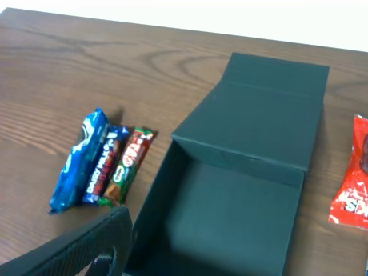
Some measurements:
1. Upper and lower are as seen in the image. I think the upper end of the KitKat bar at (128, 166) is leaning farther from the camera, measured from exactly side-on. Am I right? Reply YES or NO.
YES
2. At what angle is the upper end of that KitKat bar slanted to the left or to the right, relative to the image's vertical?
25° to the right.
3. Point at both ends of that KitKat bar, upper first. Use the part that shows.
(146, 128) and (109, 207)
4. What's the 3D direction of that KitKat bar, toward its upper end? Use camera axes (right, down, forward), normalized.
(0.33, -0.88, 0.33)
